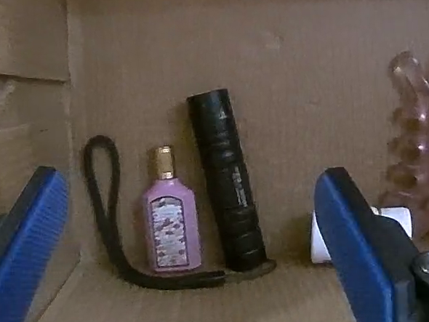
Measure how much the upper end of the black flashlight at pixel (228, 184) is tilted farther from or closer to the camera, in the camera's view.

closer by 13°

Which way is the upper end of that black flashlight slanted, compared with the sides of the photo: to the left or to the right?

left

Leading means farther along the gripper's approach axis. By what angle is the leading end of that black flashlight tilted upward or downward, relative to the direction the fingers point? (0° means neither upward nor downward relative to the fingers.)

up by 69°

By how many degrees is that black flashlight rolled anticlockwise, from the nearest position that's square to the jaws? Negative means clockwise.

14

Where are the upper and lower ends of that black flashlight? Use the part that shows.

(206, 91) and (248, 275)

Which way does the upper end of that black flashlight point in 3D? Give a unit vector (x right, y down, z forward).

(-0.22, -0.96, -0.16)

